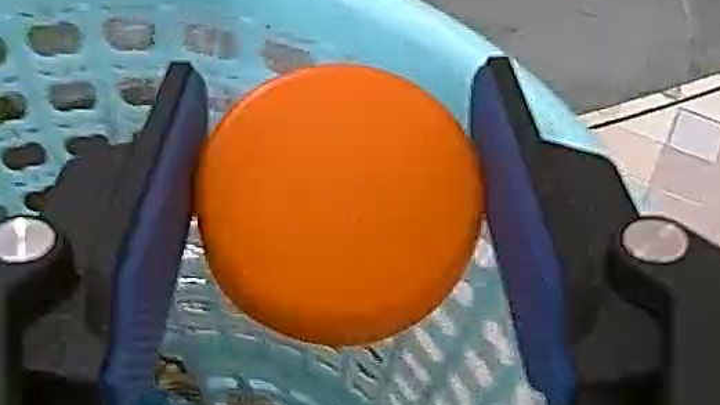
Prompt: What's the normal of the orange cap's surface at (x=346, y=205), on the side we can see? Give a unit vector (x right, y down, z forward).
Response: x=0.10, y=-0.20, z=-0.97

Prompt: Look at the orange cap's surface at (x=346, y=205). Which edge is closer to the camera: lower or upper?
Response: the lower edge

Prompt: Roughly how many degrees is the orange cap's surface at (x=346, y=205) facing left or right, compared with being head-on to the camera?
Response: 5 deg right

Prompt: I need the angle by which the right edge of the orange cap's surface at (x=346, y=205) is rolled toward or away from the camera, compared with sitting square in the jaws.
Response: 4 deg away from the camera

